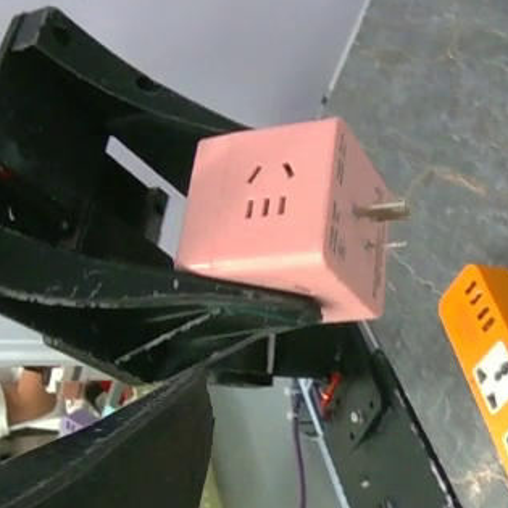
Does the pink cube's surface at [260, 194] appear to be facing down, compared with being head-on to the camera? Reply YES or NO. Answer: NO
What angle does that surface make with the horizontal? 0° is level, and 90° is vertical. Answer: 38 degrees
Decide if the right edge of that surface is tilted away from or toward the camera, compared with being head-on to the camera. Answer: Toward
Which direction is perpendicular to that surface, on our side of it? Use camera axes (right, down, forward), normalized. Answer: x=-0.49, y=-0.43, z=-0.76
